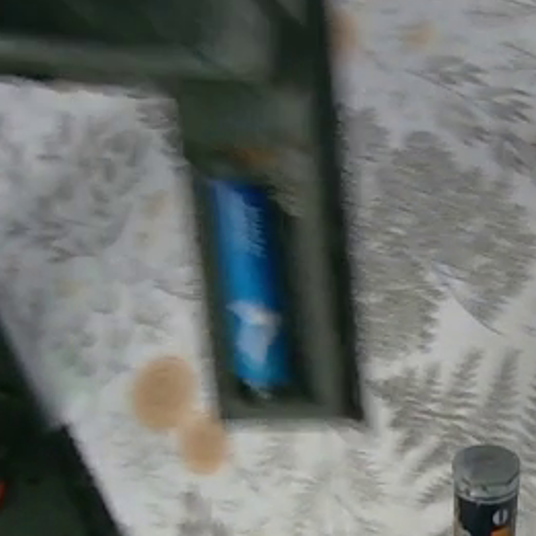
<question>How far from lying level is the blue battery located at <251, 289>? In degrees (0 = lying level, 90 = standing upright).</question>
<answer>26°.</answer>
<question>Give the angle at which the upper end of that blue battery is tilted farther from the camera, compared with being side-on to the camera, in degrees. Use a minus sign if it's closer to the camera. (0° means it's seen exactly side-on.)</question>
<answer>-1</answer>
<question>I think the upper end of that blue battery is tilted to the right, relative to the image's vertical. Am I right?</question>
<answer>Nope.</answer>
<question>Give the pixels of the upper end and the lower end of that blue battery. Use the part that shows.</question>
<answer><235, 177> and <266, 395></answer>
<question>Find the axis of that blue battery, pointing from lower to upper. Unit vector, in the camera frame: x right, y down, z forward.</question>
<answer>[-0.11, -0.99, 0.01]</answer>
